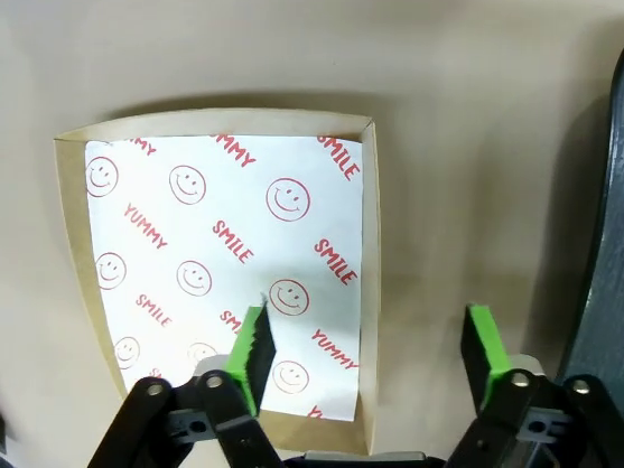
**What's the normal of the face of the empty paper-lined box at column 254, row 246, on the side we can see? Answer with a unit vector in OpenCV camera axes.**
[-0.21, 0.35, -0.91]

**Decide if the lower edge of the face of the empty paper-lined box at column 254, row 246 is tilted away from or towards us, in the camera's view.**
away

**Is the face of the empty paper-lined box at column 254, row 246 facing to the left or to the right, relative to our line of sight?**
left

